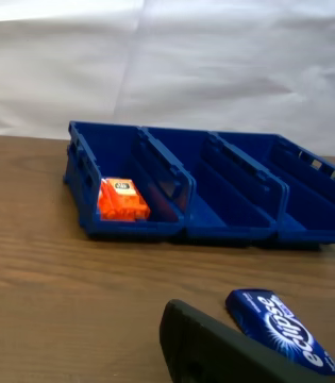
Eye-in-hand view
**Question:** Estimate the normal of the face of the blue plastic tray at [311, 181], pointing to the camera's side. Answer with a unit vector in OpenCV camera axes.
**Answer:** (-0.84, -0.08, -0.54)

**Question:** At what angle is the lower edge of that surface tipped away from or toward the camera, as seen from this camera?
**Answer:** 7° toward the camera.

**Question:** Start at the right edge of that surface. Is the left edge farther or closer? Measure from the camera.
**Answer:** Farther.

